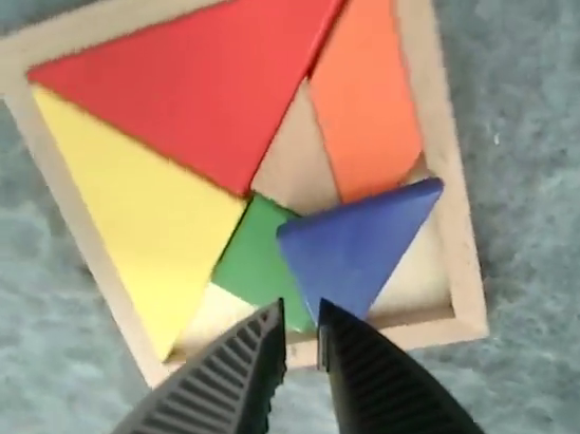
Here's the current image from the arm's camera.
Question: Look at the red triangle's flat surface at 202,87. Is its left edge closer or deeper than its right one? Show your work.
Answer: Normal (right, down, forward): x=-0.13, y=0.33, z=-0.93
Result: deeper

